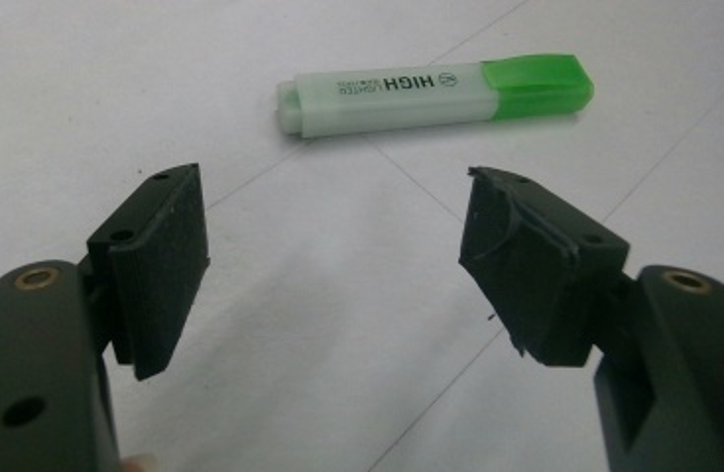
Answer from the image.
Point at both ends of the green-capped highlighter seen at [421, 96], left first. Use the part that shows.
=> [278, 112] and [593, 78]
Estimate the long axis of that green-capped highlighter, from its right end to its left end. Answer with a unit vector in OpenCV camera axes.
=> [-0.97, 0.14, -0.22]
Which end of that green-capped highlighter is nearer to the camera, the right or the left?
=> The left end.
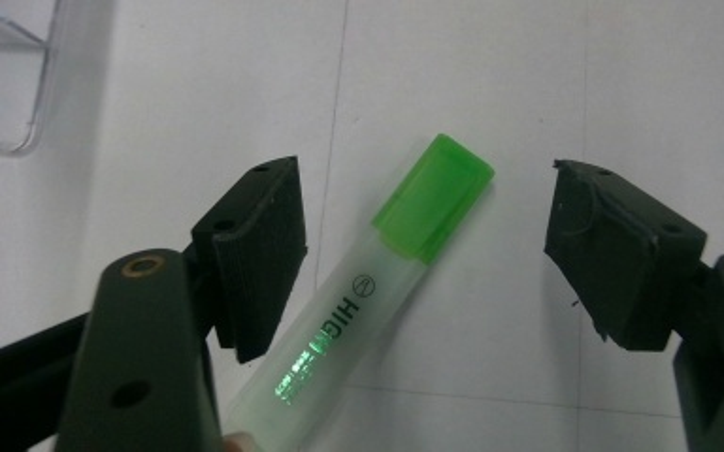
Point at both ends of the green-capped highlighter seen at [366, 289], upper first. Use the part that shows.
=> [469, 152] and [247, 446]
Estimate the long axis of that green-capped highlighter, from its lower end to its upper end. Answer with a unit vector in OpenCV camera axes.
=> [0.61, -0.79, 0.03]
